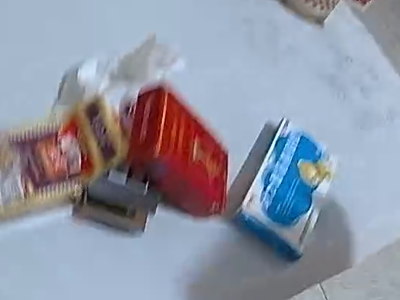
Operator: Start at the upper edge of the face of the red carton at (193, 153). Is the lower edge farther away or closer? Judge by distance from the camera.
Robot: Closer.
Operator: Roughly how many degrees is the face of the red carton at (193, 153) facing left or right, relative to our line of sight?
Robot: 59° right.
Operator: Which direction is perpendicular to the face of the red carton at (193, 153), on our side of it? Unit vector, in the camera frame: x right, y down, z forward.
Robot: x=0.85, y=-0.22, z=-0.49
